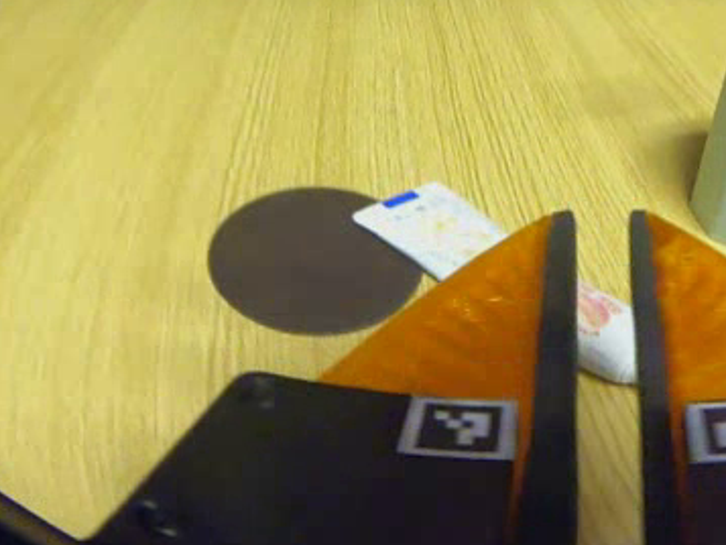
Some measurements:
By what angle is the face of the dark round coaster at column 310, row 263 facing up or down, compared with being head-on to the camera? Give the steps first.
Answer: Normal (right, down, forward): x=-0.10, y=-0.53, z=-0.84
Result: 33° up
